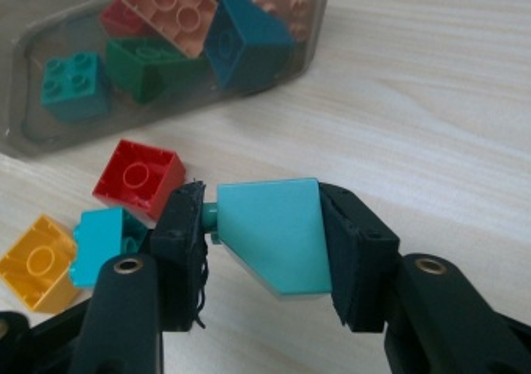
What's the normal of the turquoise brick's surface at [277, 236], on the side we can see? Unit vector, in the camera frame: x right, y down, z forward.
[0.00, -0.35, -0.94]
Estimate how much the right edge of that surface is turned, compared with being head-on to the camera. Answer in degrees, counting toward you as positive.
-2
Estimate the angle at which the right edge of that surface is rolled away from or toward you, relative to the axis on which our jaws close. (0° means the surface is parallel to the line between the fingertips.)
6° toward me
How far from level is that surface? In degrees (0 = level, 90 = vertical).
5°
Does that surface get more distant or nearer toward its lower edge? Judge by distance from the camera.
nearer
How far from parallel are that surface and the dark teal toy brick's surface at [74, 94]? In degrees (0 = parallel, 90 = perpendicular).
89°
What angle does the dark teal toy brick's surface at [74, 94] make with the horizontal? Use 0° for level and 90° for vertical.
85°
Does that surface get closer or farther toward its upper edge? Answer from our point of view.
closer
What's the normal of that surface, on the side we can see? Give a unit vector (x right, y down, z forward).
[0.31, 0.89, -0.32]
